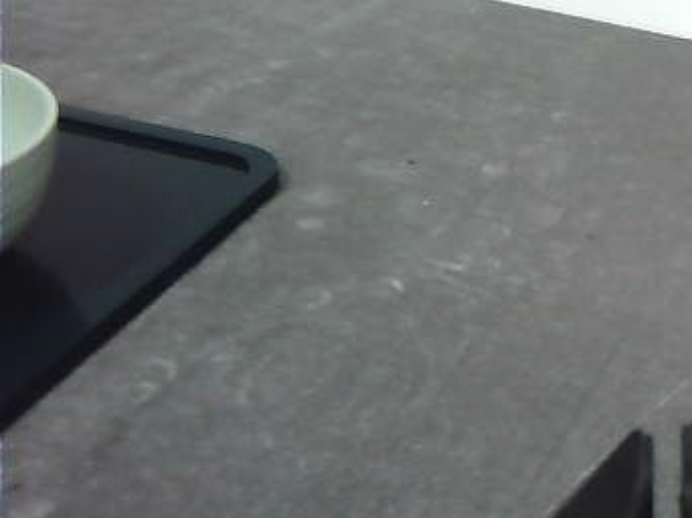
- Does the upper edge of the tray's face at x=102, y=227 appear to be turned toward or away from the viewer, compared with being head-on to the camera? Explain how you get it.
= Normal (right, down, forward): [-0.02, -0.84, -0.55]
Result: away
